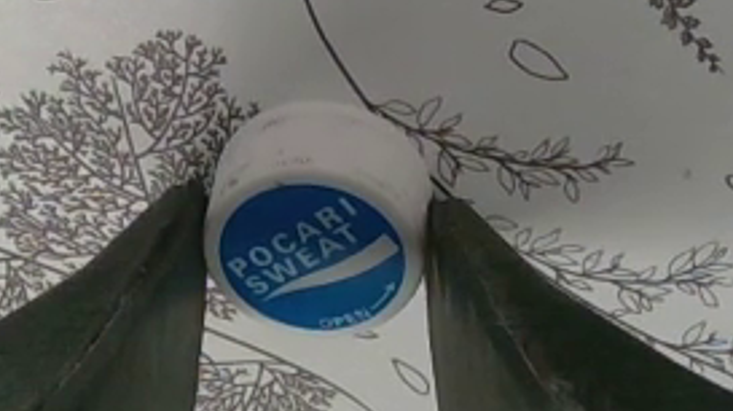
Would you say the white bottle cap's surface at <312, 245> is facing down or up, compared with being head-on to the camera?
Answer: Down.
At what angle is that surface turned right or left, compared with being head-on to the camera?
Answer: Left by 4 degrees.
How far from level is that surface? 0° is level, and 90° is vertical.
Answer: 3 degrees.
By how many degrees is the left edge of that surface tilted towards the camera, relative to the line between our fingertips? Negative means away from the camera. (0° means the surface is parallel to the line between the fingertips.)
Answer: -2
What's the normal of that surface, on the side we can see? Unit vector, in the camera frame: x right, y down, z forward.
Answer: (-0.01, 0.60, -0.80)
